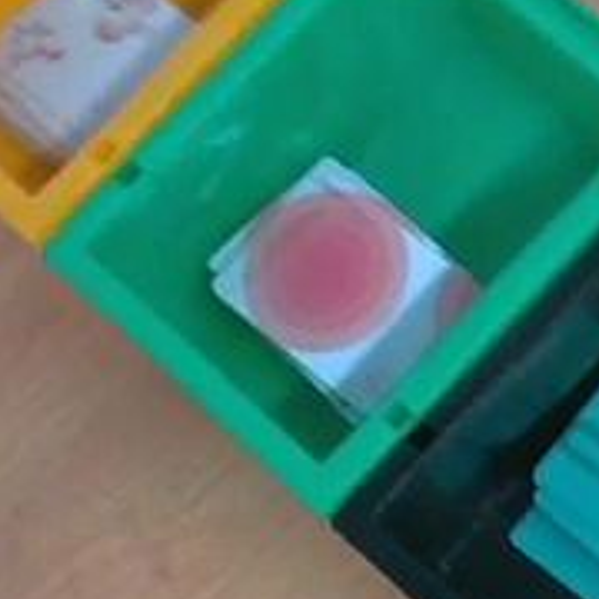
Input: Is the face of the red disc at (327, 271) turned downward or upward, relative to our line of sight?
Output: Up
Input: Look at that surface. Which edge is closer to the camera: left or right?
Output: Right
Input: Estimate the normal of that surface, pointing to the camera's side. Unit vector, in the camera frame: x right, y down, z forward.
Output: [-0.30, -0.37, -0.88]
